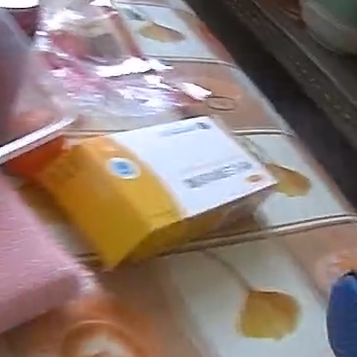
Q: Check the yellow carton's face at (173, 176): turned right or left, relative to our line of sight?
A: Right
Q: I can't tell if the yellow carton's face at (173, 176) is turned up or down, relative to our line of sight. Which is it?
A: Up
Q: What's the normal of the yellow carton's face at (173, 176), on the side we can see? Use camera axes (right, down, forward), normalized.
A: (0.42, -0.71, -0.57)
